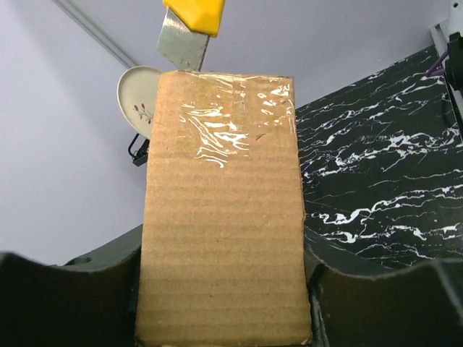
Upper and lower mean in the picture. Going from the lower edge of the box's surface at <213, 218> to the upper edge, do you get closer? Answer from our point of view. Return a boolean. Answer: false
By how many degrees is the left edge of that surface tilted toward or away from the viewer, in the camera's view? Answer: 3° toward the viewer
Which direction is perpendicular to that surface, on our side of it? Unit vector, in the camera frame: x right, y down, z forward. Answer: x=0.12, y=-0.32, z=-0.94
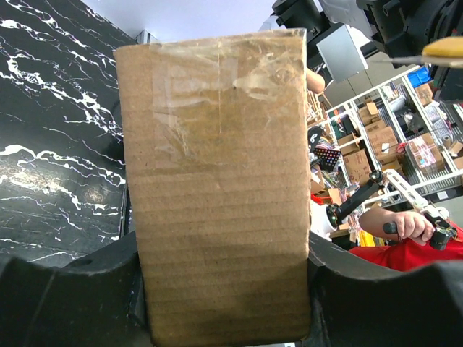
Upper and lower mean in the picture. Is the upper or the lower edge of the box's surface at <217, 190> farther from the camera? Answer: the lower edge
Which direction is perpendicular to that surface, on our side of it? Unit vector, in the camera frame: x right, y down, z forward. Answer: x=0.01, y=0.11, z=-0.99
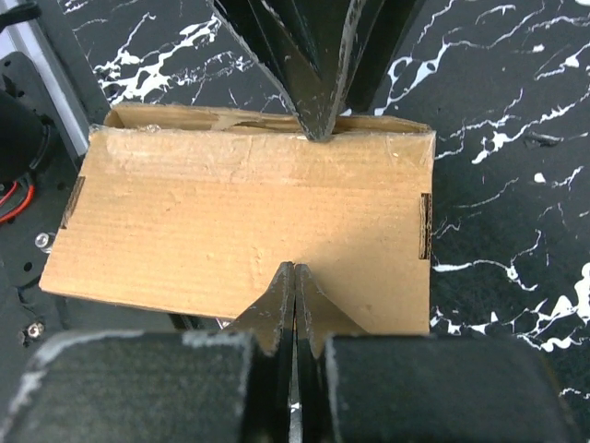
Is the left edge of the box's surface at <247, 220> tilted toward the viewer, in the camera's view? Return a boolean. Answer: false
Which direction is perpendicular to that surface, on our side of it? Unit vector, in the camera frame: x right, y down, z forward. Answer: x=-0.20, y=-0.33, z=-0.92
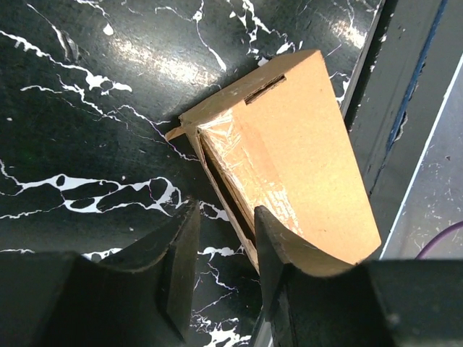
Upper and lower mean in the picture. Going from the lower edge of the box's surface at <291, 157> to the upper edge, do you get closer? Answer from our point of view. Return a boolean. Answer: true
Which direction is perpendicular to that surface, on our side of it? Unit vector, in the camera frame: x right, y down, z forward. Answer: x=0.42, y=0.26, z=-0.87
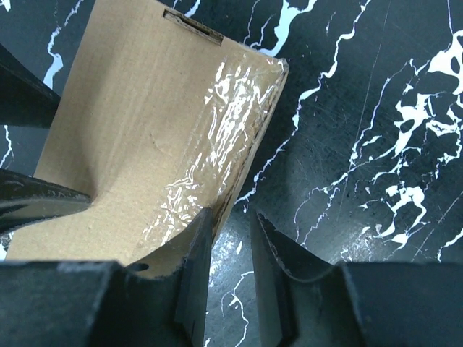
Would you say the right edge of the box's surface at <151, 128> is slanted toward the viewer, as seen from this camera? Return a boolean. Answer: true
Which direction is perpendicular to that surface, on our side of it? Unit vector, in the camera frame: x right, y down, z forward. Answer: x=-0.09, y=0.22, z=-0.97
